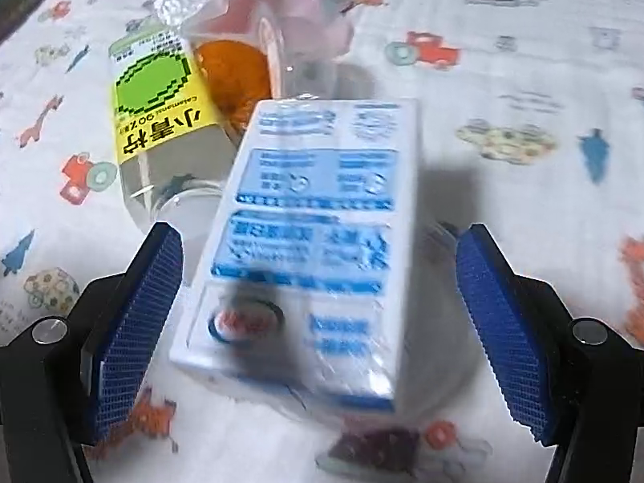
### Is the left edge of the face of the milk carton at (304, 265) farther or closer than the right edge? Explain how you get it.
Normal (right, down, forward): x=-0.16, y=-0.50, z=-0.85
Result: Farther

